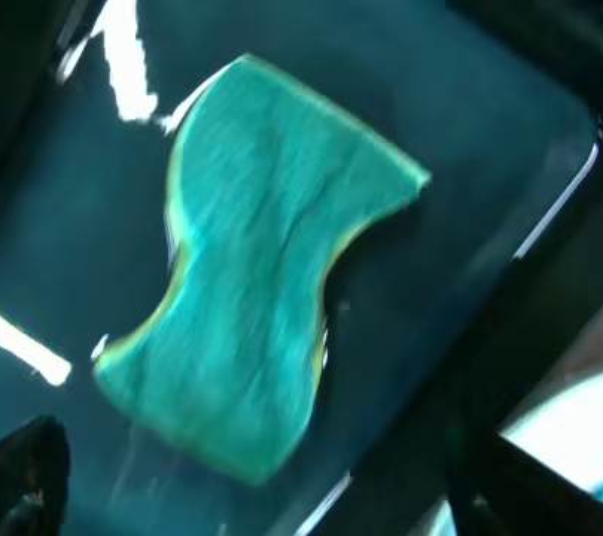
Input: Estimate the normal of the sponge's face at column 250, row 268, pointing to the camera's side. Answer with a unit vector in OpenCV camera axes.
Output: [0.05, 0.24, -0.97]
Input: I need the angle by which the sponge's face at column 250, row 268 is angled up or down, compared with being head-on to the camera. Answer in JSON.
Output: {"direction": "down", "degrees": 14}
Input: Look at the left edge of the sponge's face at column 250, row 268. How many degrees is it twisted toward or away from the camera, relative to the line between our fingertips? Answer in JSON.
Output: {"direction": "away", "degrees": 2}
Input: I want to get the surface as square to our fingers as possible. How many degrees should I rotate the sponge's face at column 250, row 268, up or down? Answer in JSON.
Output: {"turn": "down", "degrees": 12}
